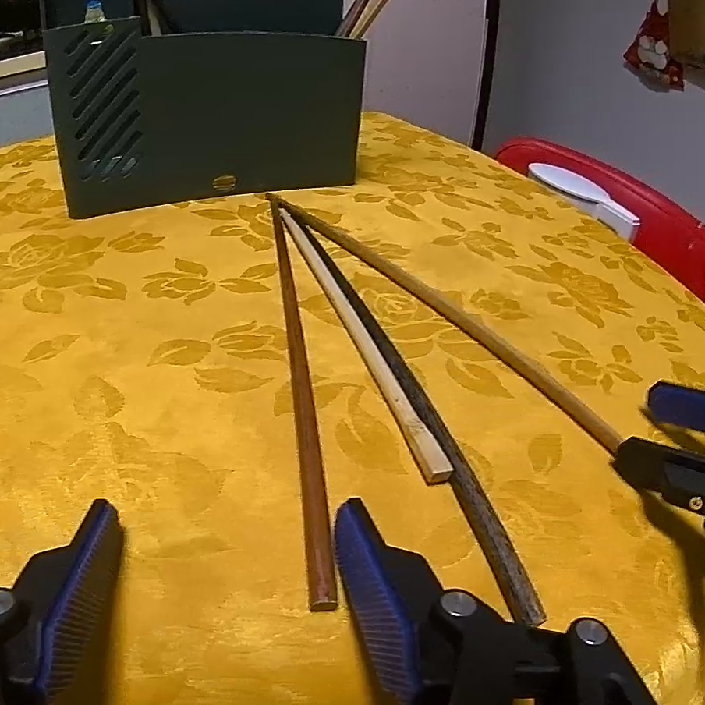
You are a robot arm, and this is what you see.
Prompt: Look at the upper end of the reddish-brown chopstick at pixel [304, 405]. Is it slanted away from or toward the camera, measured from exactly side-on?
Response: Away from the camera.

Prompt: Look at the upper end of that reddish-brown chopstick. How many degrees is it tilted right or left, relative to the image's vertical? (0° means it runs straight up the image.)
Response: Left by 7 deg.

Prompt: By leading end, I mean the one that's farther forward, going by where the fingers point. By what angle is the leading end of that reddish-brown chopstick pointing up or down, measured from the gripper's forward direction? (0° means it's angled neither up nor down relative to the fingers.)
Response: Up by 28 deg.

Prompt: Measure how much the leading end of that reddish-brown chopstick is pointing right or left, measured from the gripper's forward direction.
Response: Right by 3 deg.

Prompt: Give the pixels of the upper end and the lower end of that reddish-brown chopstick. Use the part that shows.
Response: [274, 201] and [323, 611]

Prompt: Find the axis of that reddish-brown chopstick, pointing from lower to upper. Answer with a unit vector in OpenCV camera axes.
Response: [-0.17, -0.62, 0.77]

